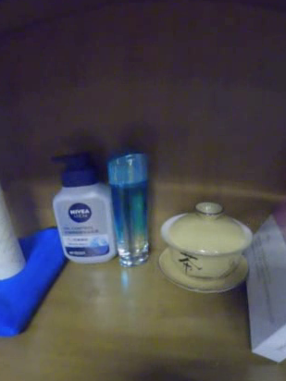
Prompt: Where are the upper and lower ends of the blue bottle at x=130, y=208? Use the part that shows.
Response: x=127, y=153 and x=135, y=265

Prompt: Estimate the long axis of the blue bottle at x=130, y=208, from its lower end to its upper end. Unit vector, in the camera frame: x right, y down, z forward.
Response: x=-0.04, y=-0.91, z=-0.42

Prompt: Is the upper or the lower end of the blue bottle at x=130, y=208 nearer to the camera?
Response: The upper end.

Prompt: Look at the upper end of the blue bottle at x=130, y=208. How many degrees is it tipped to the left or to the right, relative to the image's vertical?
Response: To the left by 4 deg.

